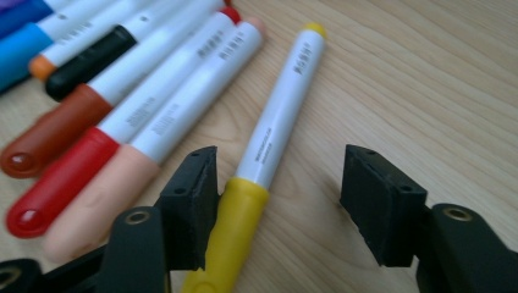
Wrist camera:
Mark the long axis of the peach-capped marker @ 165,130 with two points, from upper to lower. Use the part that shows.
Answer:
261,22 and 51,259
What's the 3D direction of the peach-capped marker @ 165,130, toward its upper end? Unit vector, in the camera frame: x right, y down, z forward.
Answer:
[0.54, -0.77, 0.34]
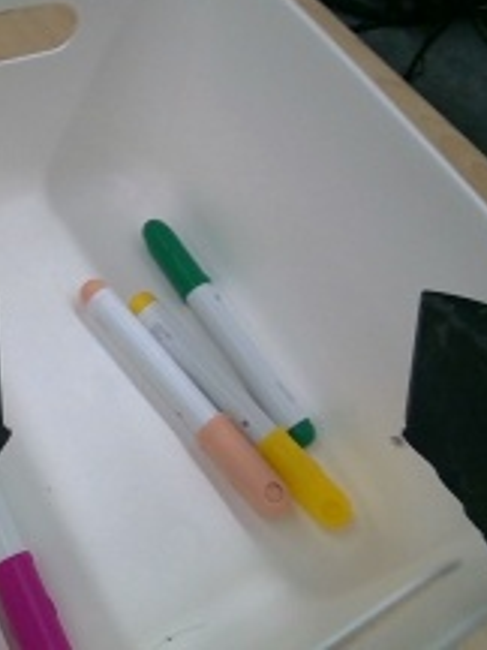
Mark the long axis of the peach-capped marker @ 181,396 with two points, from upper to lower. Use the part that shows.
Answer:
83,286 and 286,513
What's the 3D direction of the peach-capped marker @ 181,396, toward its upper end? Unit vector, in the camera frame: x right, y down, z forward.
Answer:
[-0.68, -0.70, 0.22]
